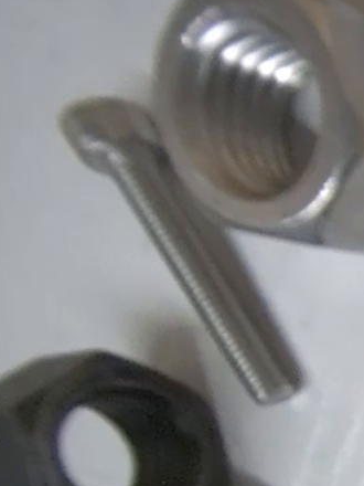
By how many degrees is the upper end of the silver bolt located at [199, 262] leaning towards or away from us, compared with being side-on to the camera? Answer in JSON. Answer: {"direction": "away", "degrees": 23}
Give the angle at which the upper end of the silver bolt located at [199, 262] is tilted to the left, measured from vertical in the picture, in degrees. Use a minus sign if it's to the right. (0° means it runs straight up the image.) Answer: 33
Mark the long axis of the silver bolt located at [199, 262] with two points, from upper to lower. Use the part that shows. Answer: [92, 97] and [287, 398]
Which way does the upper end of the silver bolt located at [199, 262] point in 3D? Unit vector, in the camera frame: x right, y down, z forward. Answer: x=-0.39, y=-0.83, z=0.40
